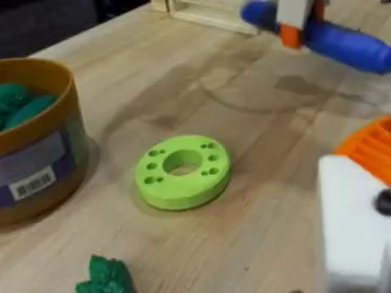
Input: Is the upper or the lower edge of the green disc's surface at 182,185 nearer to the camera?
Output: lower
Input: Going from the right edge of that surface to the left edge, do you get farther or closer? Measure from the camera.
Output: farther
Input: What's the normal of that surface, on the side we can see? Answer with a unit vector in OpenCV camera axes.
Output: [-0.13, -0.76, -0.63]
